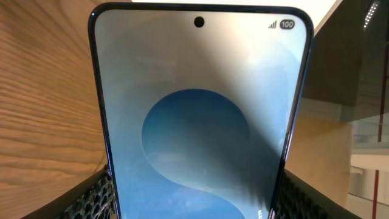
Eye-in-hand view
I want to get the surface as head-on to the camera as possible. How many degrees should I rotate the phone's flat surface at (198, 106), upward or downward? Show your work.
Normal (right, down, forward): x=-0.03, y=0.34, z=-0.94
Result: turn it 19 degrees up
